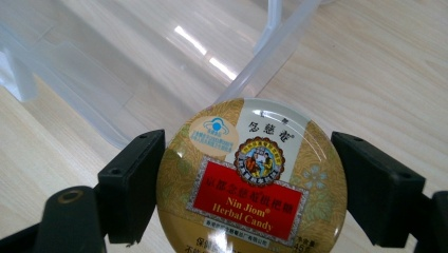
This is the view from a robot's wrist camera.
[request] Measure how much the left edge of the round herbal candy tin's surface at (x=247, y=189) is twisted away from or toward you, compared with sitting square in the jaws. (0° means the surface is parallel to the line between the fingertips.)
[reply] Away from me by 4°.
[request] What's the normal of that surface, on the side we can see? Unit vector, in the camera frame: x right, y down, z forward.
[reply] (-0.06, -0.08, -0.99)
